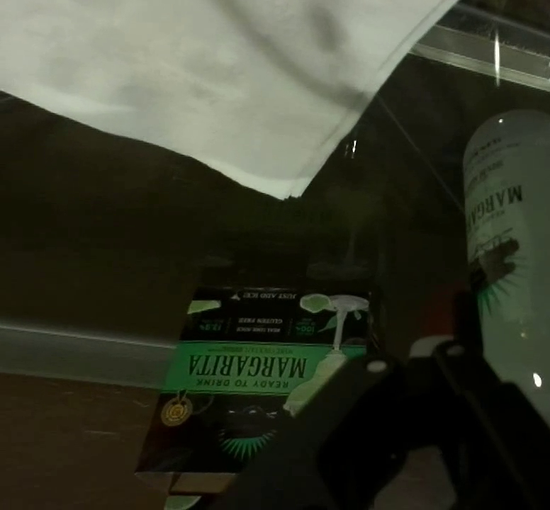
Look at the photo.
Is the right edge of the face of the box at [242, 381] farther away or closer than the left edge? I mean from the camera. Closer
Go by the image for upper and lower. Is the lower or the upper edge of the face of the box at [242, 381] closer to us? The lower edge
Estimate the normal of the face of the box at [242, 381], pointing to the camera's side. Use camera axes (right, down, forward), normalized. (-0.22, -0.55, -0.81)
